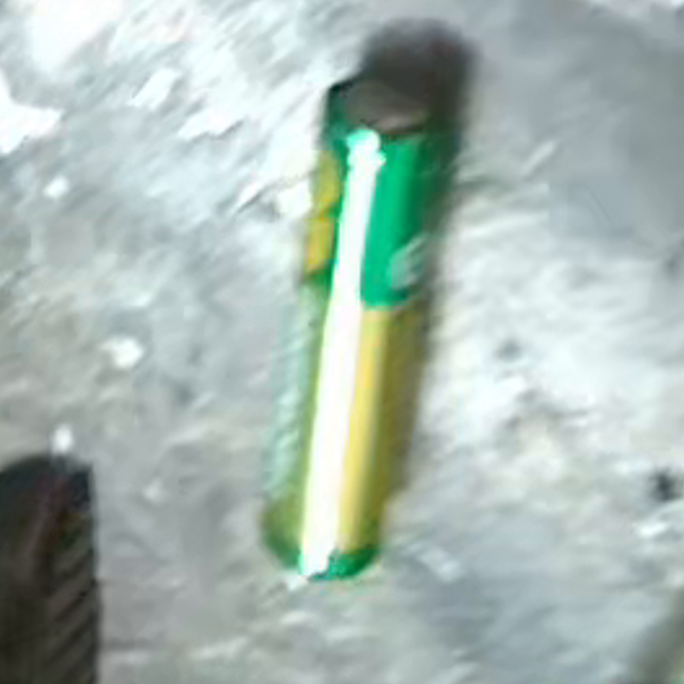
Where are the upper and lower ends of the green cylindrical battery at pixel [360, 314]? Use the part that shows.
[397, 72] and [319, 579]
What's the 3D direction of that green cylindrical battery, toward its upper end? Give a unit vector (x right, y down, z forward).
x=0.14, y=-0.82, z=-0.56
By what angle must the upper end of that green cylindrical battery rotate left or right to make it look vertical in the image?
turn it left by 9°
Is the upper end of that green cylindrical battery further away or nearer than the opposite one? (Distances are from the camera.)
nearer
